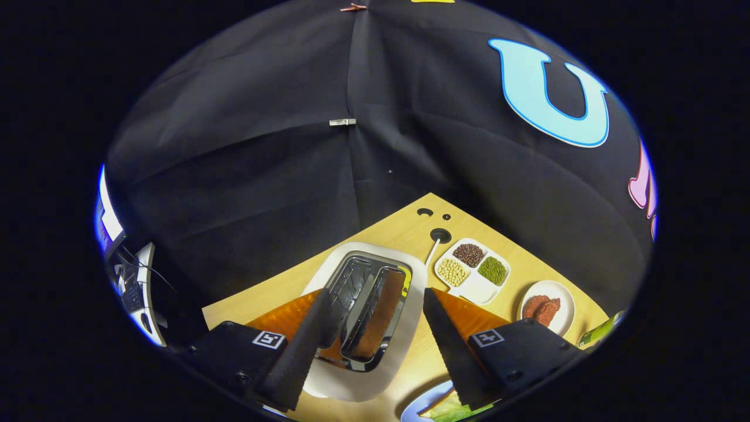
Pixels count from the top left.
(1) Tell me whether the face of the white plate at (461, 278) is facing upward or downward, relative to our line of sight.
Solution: Upward
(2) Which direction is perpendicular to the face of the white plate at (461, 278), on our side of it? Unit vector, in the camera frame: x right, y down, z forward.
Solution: x=0.02, y=-0.76, z=-0.65
